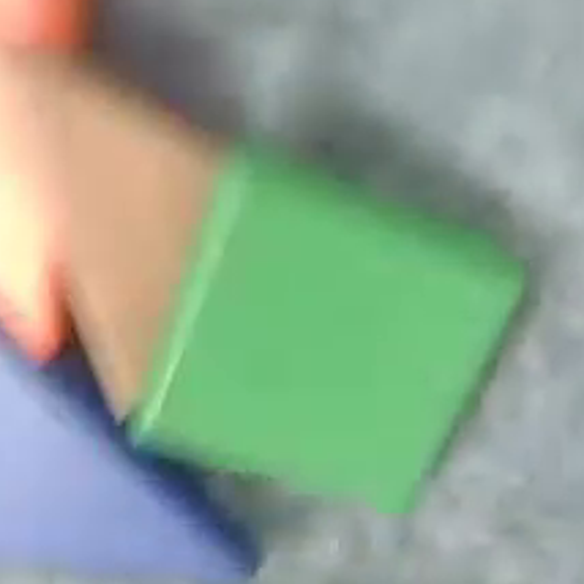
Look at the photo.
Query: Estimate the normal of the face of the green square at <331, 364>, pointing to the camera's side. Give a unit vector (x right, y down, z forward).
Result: (0.04, 0.40, -0.92)
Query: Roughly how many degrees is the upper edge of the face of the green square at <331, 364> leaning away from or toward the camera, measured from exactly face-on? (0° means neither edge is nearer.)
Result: toward by 27 deg
